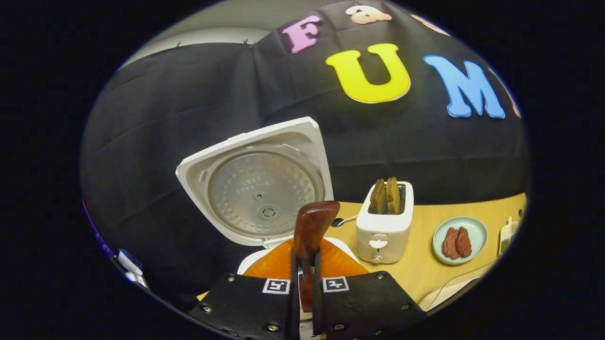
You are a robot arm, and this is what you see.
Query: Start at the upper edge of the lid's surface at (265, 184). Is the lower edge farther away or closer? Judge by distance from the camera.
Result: Farther away.
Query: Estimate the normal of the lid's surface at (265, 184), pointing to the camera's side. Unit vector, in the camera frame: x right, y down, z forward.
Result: (0.18, 0.36, -0.91)
